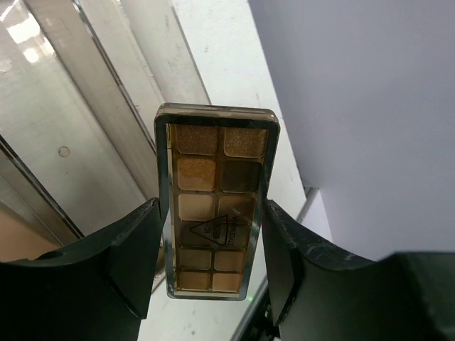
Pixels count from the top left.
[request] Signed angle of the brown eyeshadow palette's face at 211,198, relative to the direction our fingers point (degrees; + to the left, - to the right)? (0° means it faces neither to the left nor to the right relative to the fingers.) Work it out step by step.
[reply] Normal (right, down, forward): (0.02, 0.55, -0.84)
Fingers: (0.00, -0.77, 0.64)
Result: -1
